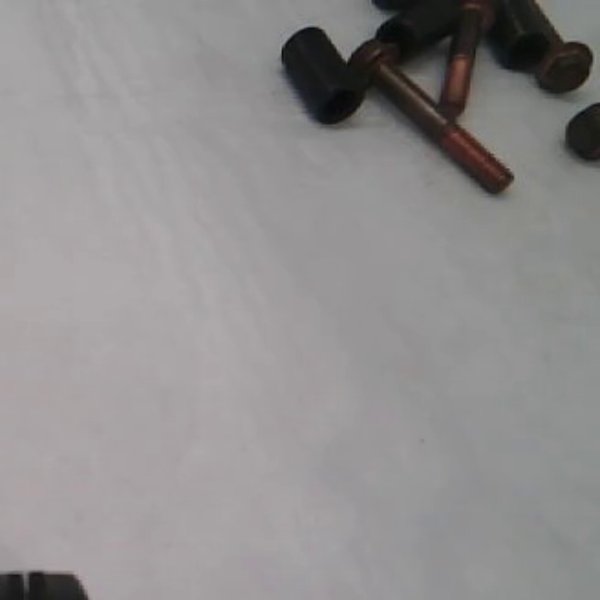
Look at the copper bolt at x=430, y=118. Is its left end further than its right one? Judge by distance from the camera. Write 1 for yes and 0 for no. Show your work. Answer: Ends: left x=358, y=48; right x=503, y=188
Axis, right to left (right, down, forward): x=-0.64, y=-0.74, z=0.20
Result: 1
